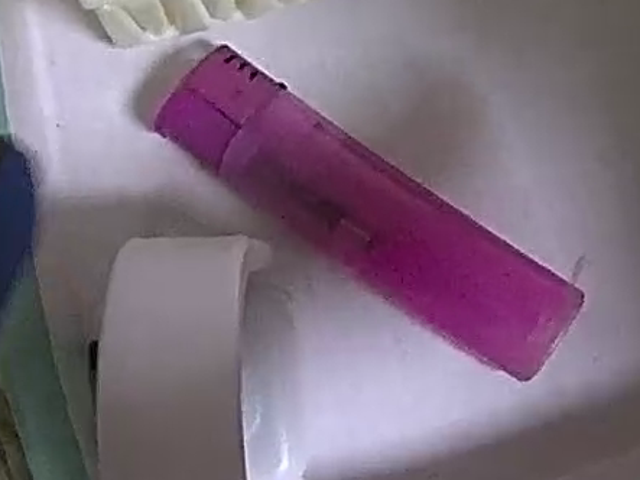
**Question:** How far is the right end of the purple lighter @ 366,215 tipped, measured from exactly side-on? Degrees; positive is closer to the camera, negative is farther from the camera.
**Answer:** 3

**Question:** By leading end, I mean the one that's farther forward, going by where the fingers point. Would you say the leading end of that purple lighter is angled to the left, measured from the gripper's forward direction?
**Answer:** Yes

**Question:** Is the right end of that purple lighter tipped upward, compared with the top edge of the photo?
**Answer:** No

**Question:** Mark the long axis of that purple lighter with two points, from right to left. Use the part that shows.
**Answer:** 557,343 and 181,78

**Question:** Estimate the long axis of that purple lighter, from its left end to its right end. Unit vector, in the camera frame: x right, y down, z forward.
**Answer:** [0.80, 0.59, -0.07]

